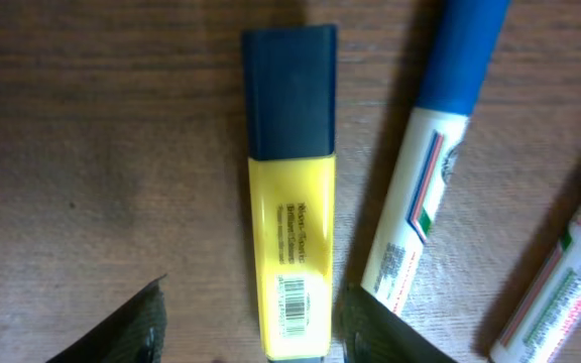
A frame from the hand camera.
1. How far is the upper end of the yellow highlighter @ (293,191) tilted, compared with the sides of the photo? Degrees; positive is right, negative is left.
-1
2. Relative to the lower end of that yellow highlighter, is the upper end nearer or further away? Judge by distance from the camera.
Nearer
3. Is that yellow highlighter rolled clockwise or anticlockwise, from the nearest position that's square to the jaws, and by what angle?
3° anticlockwise
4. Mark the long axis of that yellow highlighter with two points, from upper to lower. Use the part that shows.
(290,27) and (295,361)
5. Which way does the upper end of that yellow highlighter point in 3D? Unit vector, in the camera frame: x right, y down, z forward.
(-0.02, -0.93, -0.36)
